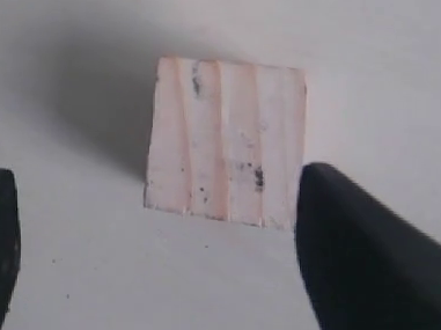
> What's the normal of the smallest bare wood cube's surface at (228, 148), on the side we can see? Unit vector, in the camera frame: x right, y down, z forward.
[-0.03, 0.04, -1.00]
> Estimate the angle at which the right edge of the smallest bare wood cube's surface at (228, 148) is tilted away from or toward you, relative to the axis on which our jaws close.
10 degrees toward.
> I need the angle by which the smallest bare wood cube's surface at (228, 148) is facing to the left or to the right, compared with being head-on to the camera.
1 degree left.
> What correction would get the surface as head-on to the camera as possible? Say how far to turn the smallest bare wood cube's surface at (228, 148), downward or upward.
Turn it 1 degree up.
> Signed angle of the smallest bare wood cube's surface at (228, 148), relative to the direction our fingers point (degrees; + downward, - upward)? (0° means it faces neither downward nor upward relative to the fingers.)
-29
